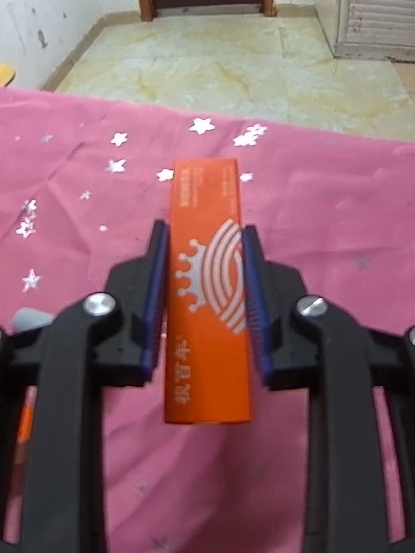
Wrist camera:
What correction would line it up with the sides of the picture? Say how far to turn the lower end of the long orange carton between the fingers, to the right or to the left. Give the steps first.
Ends: lower <206, 424>; upper <203, 158>
Result: turn it to the left by 1°
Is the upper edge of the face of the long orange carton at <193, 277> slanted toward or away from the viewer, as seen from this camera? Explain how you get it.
Normal (right, down, forward): [-0.04, -0.40, -0.91]
Result: away from the viewer
